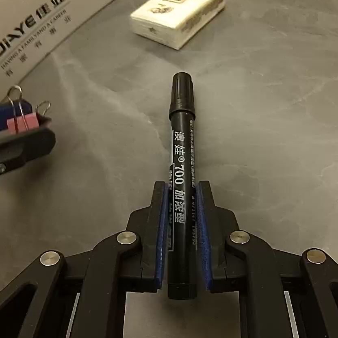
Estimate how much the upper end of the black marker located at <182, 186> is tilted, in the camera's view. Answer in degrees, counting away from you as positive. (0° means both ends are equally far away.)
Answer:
25
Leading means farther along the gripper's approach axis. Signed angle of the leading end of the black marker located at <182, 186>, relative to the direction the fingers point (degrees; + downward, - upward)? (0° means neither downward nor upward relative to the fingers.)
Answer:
-41
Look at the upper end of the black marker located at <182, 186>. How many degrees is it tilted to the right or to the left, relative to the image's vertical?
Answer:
0°.
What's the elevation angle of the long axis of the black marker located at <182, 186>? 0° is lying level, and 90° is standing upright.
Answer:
3°.
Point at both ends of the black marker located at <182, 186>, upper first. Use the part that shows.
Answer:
<182, 72> and <182, 299>
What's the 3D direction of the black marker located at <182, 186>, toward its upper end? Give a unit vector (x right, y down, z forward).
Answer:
(0.02, -0.91, 0.41)
